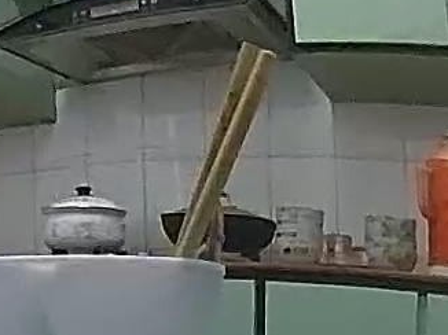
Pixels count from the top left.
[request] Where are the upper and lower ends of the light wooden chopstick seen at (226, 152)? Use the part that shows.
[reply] (268, 49) and (183, 257)
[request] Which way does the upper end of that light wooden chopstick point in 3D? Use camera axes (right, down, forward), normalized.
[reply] [0.38, -0.92, -0.12]
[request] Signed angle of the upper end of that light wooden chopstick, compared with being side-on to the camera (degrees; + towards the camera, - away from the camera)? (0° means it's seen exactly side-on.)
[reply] 6
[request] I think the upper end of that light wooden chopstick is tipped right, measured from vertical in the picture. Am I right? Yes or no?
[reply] yes
